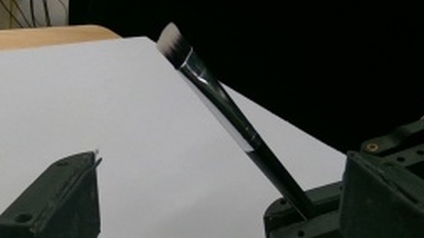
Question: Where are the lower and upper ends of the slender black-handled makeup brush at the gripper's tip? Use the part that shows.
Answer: (x=312, y=216) and (x=160, y=31)

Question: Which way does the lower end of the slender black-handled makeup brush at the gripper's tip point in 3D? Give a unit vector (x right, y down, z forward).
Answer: [0.55, 0.63, 0.55]

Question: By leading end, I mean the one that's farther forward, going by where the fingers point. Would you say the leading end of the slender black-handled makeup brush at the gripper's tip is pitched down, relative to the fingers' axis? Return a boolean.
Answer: true

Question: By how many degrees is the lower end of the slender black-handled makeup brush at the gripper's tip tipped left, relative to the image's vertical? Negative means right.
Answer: -39

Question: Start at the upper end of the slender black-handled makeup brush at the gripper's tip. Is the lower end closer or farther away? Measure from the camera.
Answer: farther away

